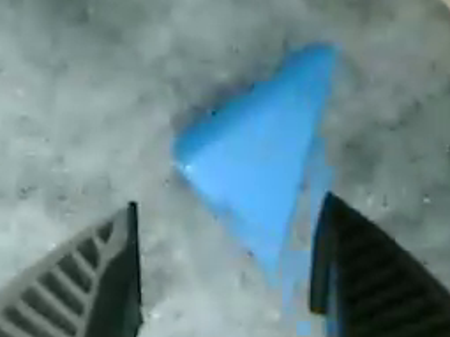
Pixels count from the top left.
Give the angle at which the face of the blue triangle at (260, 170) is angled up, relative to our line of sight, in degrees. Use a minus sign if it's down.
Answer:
-29
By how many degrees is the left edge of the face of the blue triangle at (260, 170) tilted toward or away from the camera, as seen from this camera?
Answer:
8 degrees toward
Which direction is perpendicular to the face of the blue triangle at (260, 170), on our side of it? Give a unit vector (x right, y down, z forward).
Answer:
[0.09, 0.48, -0.87]
